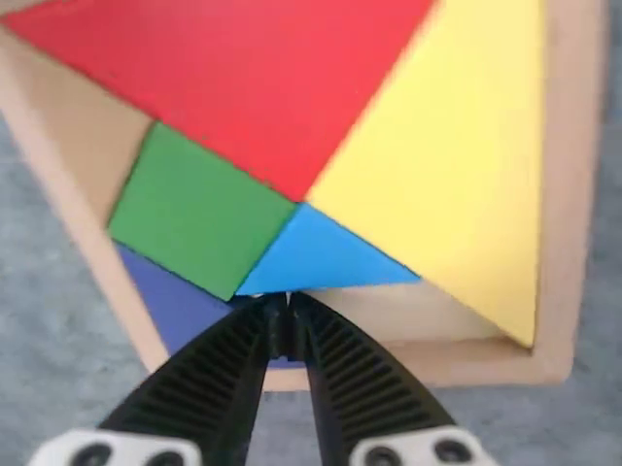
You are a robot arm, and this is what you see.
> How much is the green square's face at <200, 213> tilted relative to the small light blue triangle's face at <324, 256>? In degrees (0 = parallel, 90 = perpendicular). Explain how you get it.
Normal (right, down, forward): [-0.10, 0.50, -0.86]
Other normal: [-0.07, 0.52, -0.85]
Result: 2 degrees
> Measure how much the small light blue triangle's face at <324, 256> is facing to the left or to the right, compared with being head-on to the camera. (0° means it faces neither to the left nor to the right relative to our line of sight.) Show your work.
Normal (right, down, forward): [-0.07, 0.52, -0.85]
Result: to the left by 3 degrees
